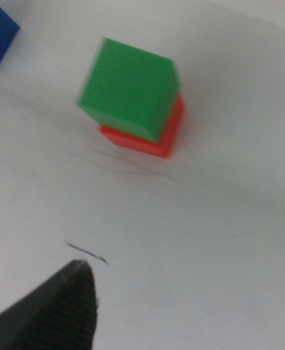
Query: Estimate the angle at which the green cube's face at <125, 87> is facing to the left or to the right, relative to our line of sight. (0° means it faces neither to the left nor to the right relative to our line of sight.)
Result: 13° left
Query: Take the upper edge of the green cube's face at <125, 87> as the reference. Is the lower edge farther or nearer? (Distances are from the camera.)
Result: nearer
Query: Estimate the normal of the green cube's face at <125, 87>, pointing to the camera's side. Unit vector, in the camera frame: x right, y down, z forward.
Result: (-0.18, -0.21, -0.96)
